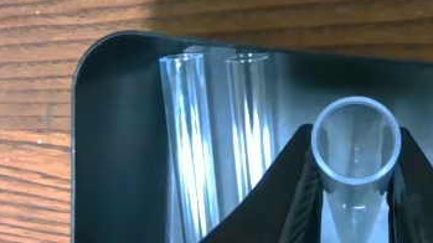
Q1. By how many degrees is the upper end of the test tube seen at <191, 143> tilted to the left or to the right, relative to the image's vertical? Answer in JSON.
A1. {"direction": "left", "degrees": 5}

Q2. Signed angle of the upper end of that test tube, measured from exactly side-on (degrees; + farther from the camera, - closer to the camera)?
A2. -23

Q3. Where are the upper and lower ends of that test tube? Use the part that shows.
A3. <183, 53> and <200, 241>

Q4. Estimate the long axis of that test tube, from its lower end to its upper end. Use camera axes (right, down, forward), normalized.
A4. [-0.10, -0.94, -0.33]

